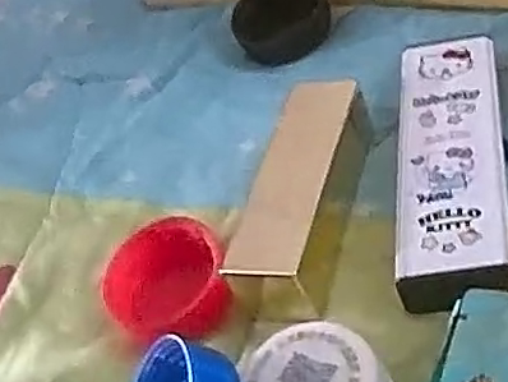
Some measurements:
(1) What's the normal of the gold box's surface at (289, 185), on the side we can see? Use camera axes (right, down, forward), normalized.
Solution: x=-0.33, y=-0.66, z=-0.67
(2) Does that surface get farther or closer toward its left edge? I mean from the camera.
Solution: Farther.
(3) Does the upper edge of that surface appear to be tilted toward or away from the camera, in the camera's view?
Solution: Away.
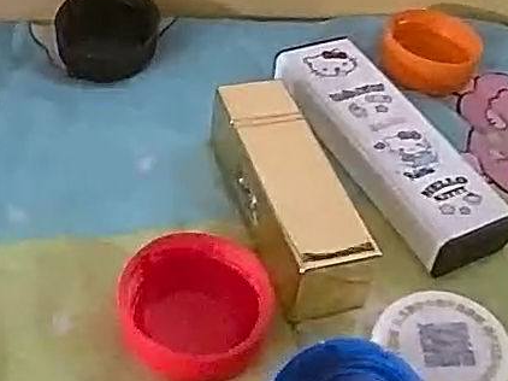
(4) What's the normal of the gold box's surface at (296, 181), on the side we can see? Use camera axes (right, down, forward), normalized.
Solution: x=0.10, y=-0.70, z=-0.71
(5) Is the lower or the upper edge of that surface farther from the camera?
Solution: Upper.
